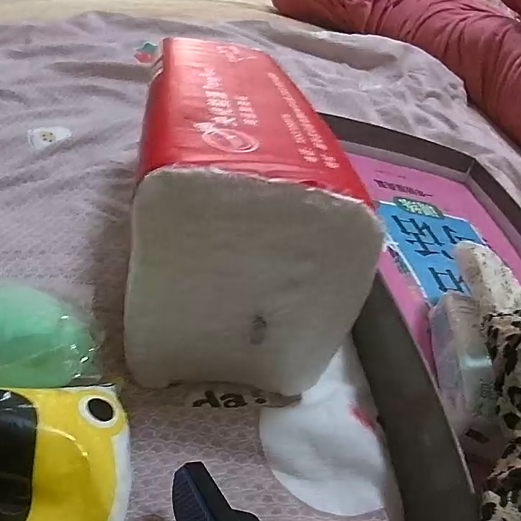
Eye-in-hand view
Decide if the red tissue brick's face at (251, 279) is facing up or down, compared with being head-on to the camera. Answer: Down
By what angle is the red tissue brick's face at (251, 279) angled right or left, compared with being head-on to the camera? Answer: 8° right
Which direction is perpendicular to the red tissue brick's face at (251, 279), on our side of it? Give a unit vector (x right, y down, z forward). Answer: [0.12, 0.62, -0.78]
